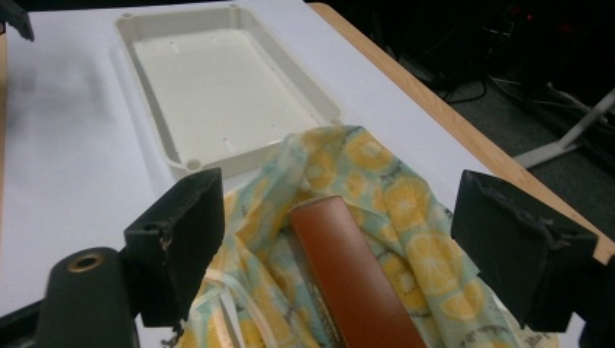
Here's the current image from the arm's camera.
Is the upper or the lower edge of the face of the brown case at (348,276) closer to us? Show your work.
Normal (right, down, forward): x=0.11, y=-0.62, z=-0.77
Result: lower
